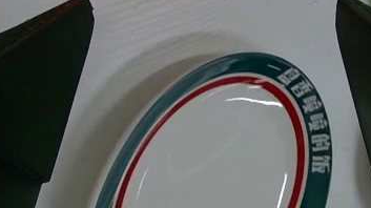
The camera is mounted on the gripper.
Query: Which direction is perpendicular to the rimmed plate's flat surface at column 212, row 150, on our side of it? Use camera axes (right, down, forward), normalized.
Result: (0.53, 0.31, -0.79)
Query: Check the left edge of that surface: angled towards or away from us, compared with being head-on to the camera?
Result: towards us
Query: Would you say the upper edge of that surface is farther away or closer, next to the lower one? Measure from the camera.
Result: closer
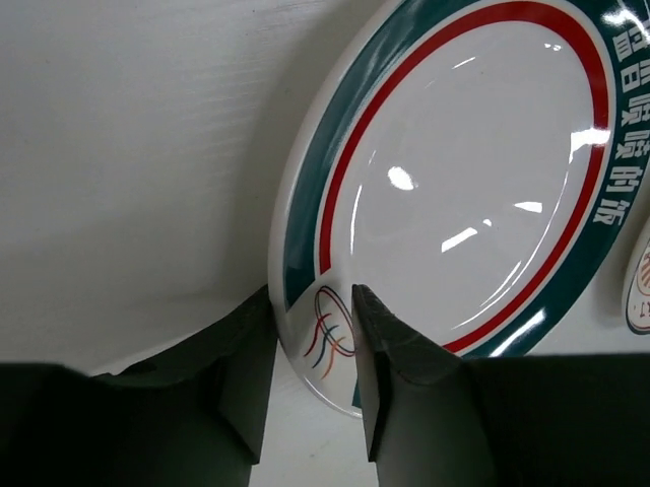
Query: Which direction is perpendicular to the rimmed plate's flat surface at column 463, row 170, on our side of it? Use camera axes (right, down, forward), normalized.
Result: (0.43, 0.43, -0.79)
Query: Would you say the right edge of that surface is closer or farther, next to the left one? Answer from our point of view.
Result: farther
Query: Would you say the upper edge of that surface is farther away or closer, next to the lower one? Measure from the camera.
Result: closer
